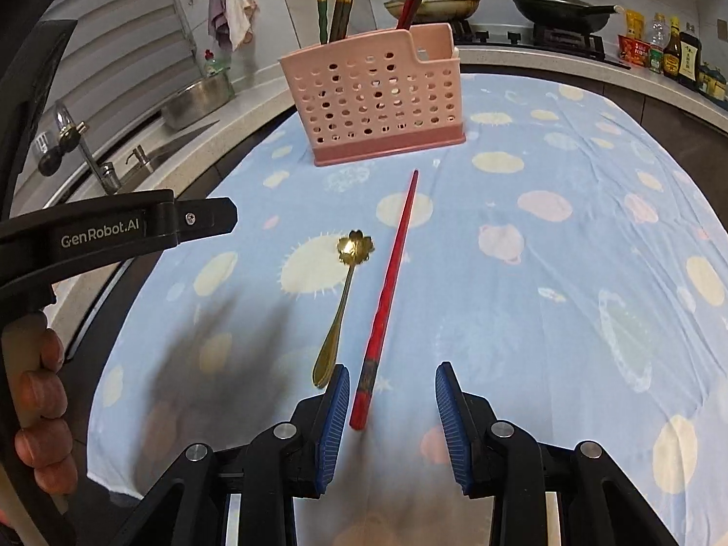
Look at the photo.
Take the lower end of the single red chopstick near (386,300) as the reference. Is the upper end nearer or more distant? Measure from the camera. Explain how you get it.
Ends: upper (416,170); lower (356,430)
Axis, lower to upper (right, down, forward): x=0.23, y=-0.75, z=0.62
Result: More distant

